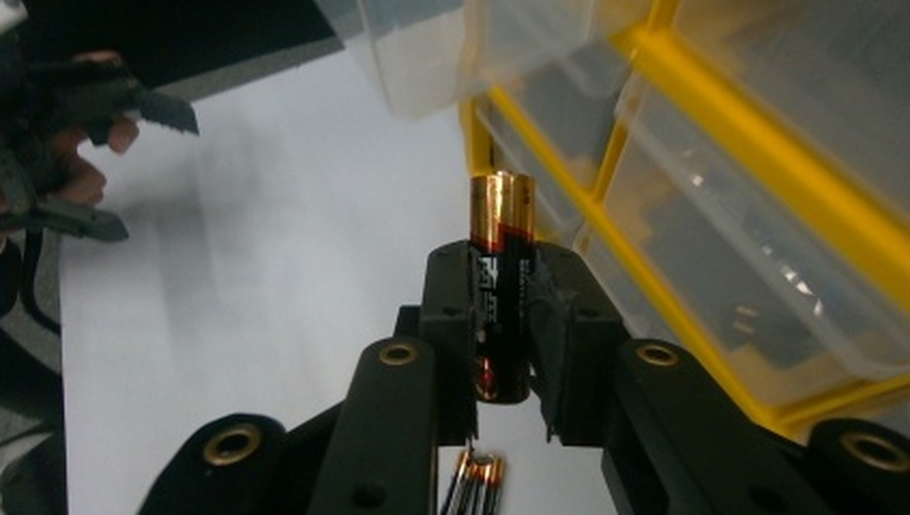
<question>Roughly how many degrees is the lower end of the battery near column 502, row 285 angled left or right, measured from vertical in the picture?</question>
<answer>0°</answer>
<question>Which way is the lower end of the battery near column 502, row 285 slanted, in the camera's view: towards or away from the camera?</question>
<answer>away</answer>
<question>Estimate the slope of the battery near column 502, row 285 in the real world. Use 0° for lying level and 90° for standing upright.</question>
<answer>37°</answer>
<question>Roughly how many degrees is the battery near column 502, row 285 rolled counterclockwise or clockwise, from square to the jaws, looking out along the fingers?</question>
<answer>2° counterclockwise</answer>
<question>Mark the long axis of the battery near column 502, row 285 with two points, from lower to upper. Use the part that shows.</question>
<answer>column 503, row 401 and column 501, row 172</answer>
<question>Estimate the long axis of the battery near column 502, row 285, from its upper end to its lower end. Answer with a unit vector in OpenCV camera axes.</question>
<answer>(0.02, 0.99, 0.13)</answer>
